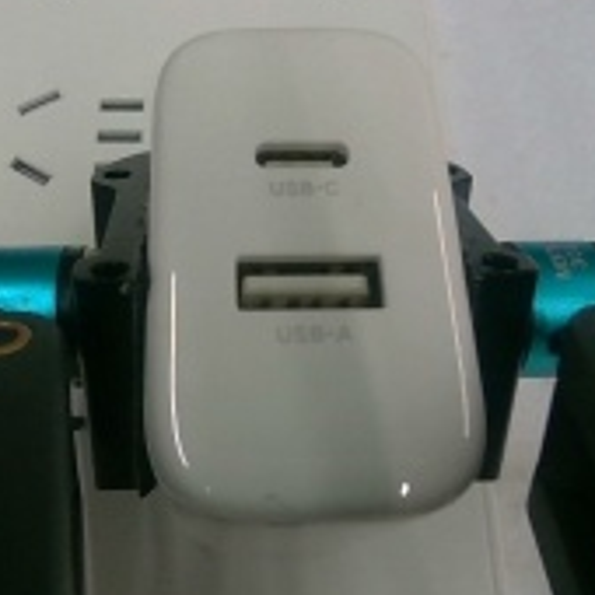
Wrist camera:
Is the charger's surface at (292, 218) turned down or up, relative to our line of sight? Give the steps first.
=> Normal (right, down, forward): x=0.08, y=-0.39, z=-0.92
Result: Up
